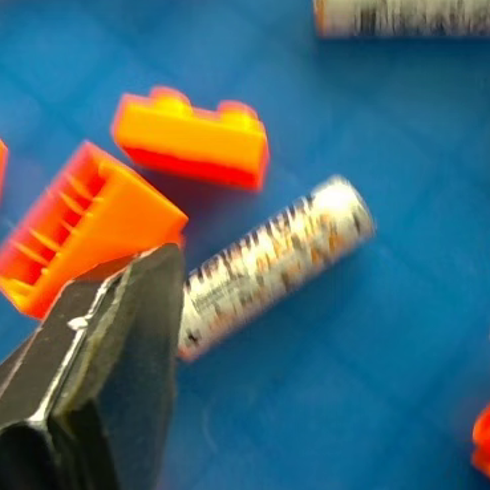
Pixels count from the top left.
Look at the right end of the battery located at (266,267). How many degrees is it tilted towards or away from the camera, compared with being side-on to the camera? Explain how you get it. Ends: right (362,200); left (167,336)
Axis, left to right (right, down, forward): (0.82, -0.57, 0.00)
Result: 0 degrees.
